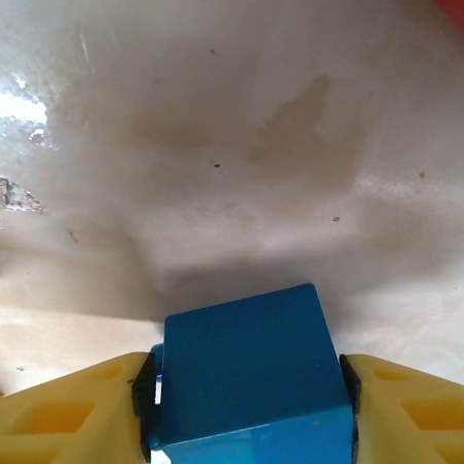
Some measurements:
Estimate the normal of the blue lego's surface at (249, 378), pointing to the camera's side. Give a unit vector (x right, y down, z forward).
x=-0.20, y=-0.70, z=-0.69
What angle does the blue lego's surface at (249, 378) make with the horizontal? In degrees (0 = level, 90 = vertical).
87 degrees
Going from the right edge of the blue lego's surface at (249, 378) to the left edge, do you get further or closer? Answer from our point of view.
further
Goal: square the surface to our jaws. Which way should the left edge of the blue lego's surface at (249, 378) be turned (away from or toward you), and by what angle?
turn it toward me by 10 degrees
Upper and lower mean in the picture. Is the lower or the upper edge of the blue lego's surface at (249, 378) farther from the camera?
upper
